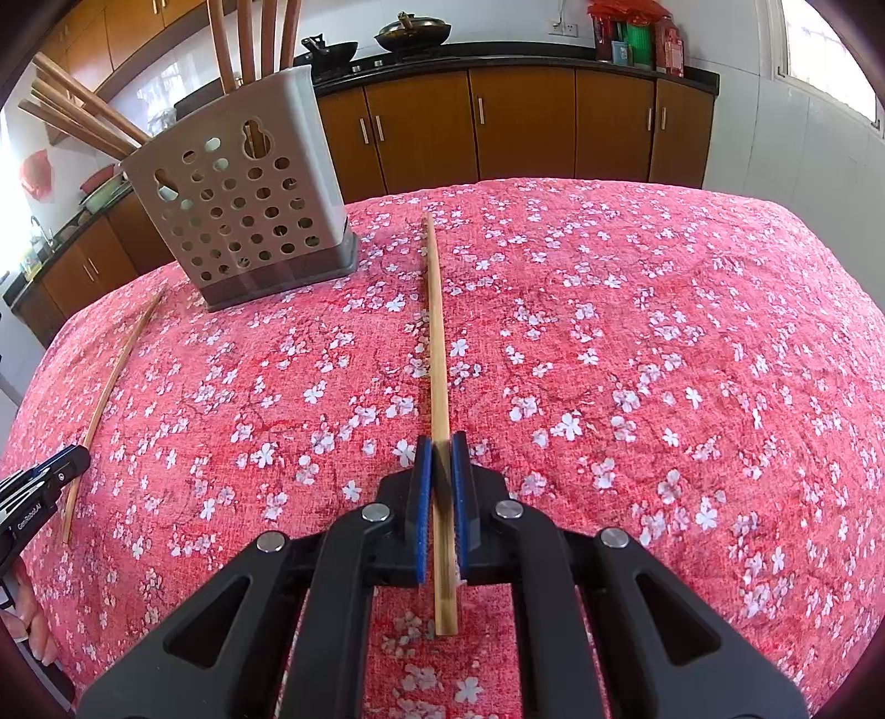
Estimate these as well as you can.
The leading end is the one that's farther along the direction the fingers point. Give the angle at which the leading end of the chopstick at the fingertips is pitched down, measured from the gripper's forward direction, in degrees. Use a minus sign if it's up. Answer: -35
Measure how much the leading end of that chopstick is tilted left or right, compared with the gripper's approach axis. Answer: 3 degrees left
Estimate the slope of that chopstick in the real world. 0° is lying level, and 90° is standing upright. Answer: 2 degrees
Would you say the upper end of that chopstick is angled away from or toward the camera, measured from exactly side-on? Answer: away
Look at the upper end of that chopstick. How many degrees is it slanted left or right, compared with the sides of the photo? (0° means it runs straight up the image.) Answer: 2 degrees left
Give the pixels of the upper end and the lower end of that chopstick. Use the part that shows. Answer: [432, 212] and [449, 635]
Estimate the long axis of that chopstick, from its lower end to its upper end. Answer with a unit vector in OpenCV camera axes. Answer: (-0.04, -0.77, 0.64)
